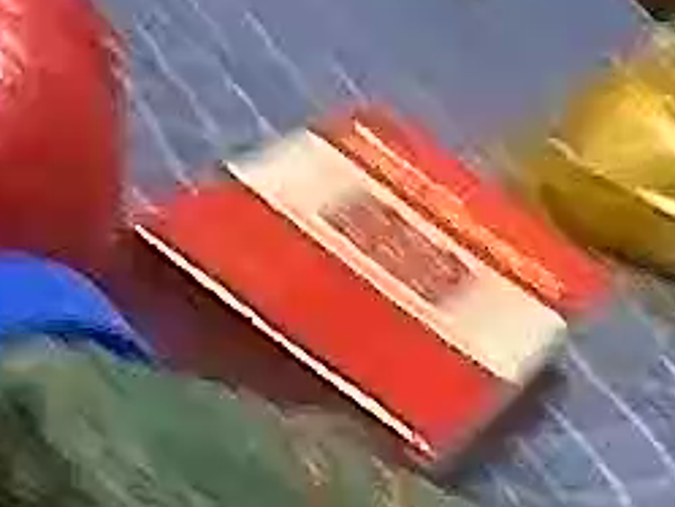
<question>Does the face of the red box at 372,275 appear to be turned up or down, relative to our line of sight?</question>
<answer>up</answer>
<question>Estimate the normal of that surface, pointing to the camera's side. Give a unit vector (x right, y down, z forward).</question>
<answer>x=0.45, y=-0.76, z=-0.46</answer>
